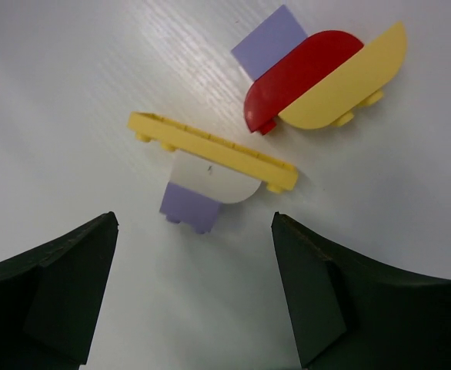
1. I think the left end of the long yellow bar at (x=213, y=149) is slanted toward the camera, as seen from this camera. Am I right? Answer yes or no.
no
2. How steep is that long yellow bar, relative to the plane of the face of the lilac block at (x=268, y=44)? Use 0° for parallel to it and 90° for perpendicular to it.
2 degrees
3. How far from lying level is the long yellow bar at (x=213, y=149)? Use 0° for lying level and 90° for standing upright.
0 degrees
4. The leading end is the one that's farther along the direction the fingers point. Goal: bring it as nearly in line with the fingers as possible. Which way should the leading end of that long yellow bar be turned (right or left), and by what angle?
turn it 68 degrees right
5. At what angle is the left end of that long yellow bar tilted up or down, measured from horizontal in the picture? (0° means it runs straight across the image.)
20 degrees up
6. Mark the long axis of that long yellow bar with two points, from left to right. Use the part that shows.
(x=129, y=118) and (x=296, y=180)
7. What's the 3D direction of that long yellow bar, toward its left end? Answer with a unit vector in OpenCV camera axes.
[-0.93, -0.36, 0.08]
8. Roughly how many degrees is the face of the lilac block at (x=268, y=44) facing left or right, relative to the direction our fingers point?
18 degrees left
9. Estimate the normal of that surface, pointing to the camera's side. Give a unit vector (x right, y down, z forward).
[-0.19, 0.18, -0.97]
